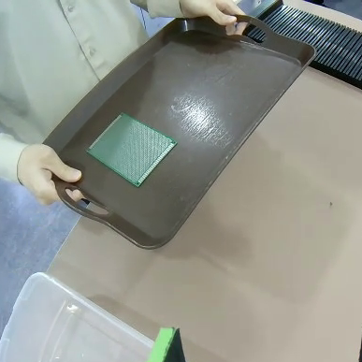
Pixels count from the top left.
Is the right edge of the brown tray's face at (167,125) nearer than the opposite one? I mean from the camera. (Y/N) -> Y
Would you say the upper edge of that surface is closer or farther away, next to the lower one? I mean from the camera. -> farther away
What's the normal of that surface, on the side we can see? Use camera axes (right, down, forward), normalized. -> [-0.26, -0.49, -0.83]
